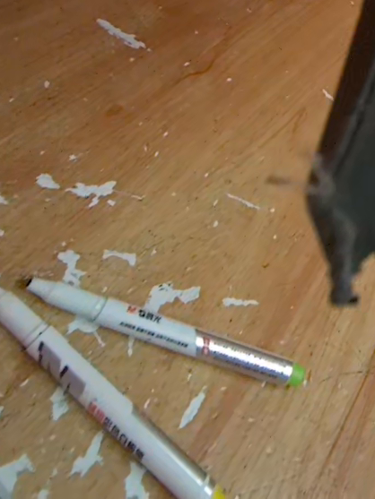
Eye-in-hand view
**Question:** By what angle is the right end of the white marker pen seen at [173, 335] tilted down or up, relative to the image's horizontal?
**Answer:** 19° down

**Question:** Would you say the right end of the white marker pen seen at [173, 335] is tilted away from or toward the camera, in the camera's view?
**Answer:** away from the camera

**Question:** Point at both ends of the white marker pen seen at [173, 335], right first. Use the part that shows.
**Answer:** [305, 381] and [27, 285]

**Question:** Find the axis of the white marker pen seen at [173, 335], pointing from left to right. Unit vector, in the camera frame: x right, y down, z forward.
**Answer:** (0.87, 0.42, 0.26)

